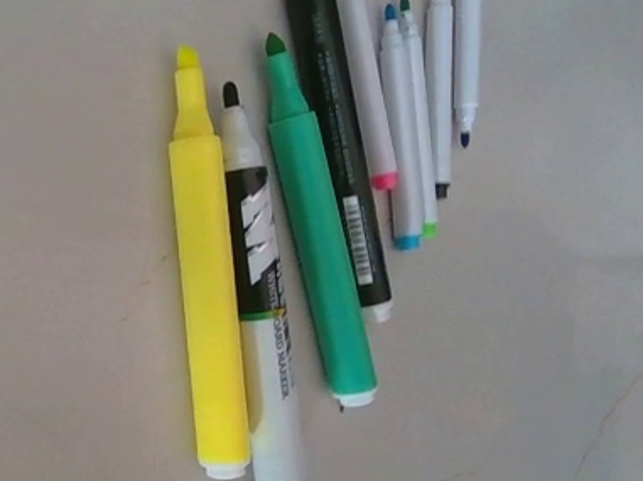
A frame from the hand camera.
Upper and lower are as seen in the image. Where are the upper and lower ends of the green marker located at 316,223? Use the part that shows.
272,34 and 357,406
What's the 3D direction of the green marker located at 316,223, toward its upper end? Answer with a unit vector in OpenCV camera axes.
(-0.23, -0.96, -0.14)
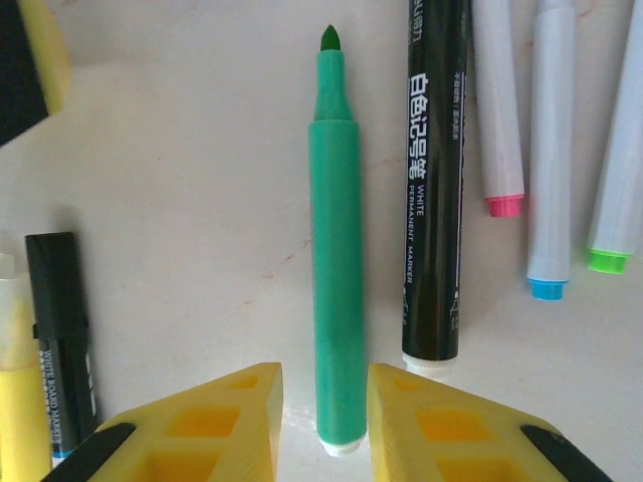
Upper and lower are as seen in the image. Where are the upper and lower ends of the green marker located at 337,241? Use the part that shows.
329,26 and 344,456
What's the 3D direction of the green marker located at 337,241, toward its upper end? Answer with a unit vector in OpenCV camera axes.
(-0.04, -1.00, -0.08)
